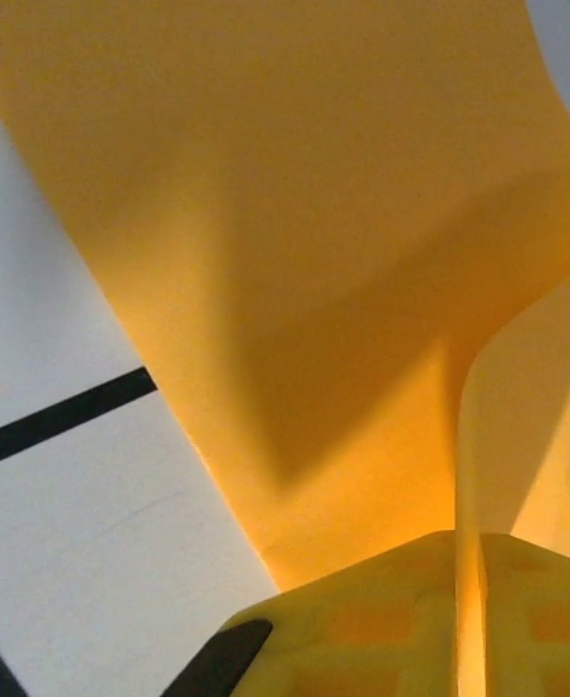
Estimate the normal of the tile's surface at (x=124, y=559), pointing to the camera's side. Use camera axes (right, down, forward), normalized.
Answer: (0.29, 0.01, -0.96)
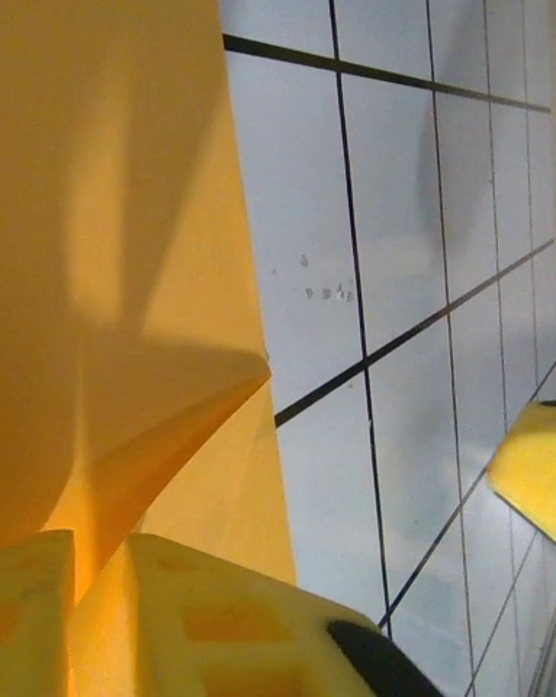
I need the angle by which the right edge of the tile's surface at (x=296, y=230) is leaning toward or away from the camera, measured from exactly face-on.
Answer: Away by 63 degrees.
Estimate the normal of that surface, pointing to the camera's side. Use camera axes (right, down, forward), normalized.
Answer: (0.88, 0.01, -0.48)
